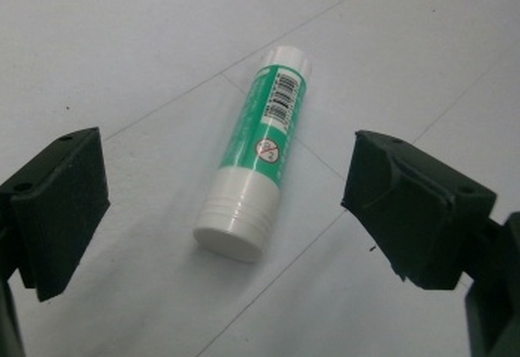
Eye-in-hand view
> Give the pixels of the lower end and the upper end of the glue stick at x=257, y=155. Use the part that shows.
x=227, y=256 and x=290, y=47
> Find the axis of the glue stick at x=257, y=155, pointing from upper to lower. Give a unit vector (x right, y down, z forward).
(-0.24, 0.85, -0.47)
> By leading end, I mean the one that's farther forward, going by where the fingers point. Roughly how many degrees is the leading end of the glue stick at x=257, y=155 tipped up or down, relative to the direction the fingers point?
up by 46°
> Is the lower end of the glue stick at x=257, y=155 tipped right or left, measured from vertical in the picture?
left
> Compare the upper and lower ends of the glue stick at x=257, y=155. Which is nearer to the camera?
lower
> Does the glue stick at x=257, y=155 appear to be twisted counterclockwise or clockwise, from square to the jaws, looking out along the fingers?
clockwise
